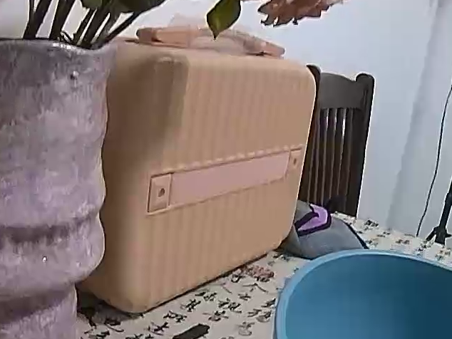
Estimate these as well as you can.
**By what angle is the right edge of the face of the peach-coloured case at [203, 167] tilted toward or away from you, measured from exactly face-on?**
Away by 54 deg

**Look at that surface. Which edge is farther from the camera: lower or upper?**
Lower

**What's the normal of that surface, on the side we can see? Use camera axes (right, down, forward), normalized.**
x=0.81, y=0.24, z=-0.54

